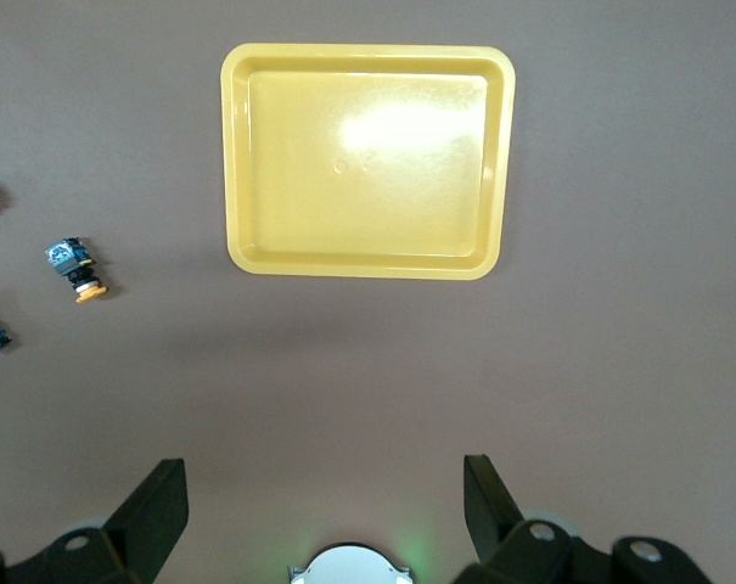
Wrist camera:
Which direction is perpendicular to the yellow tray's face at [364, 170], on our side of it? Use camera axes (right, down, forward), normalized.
[-0.03, 0.24, -0.97]
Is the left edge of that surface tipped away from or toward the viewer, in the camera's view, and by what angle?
2° away
